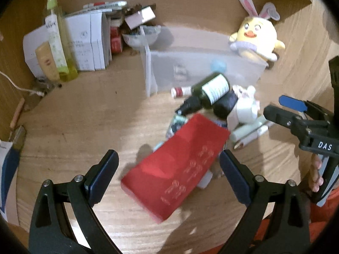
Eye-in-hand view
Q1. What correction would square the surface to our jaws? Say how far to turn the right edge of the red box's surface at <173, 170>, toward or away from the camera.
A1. turn it toward the camera by 5°

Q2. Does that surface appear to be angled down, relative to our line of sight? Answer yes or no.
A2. no

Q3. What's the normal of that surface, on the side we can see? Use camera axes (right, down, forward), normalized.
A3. [0.10, -0.62, -0.78]

